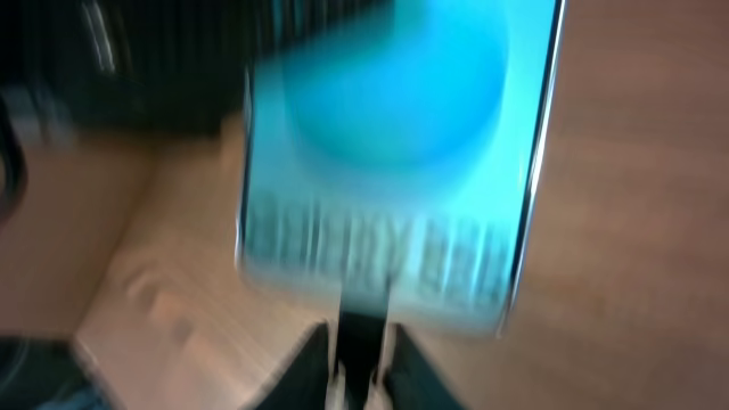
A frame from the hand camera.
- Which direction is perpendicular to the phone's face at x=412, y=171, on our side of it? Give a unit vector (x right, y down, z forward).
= x=-0.22, y=0.06, z=-0.97
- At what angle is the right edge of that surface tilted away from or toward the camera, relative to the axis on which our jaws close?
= Toward by 13°
